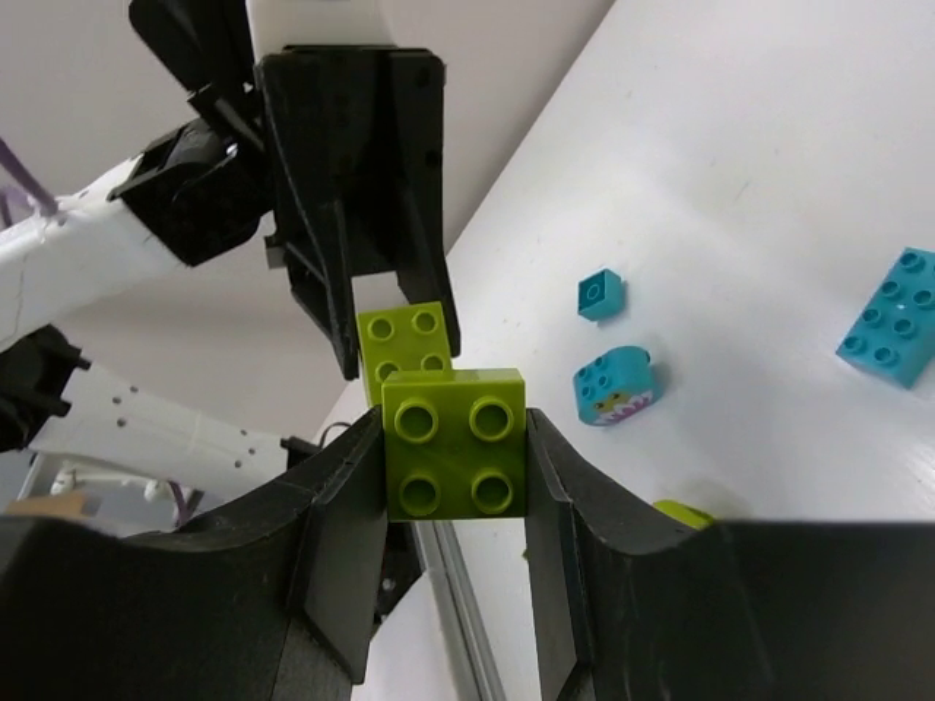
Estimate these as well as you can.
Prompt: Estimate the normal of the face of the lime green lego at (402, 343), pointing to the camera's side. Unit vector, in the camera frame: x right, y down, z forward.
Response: x=0.16, y=-0.25, z=-0.96

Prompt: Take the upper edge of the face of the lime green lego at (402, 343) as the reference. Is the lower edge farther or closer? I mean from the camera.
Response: Closer.

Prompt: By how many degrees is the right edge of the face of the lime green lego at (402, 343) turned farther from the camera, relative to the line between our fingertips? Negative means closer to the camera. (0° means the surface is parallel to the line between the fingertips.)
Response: 11

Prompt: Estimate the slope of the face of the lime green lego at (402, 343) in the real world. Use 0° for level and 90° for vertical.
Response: 65 deg.

